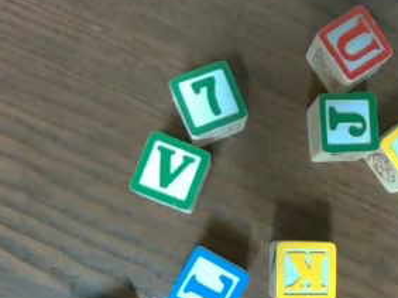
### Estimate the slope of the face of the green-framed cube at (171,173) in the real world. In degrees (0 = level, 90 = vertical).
0°

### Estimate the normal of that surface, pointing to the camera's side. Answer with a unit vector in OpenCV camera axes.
[-0.03, -0.18, -0.98]

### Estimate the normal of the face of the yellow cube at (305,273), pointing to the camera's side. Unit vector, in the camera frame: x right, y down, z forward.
[-0.04, -0.14, -0.99]

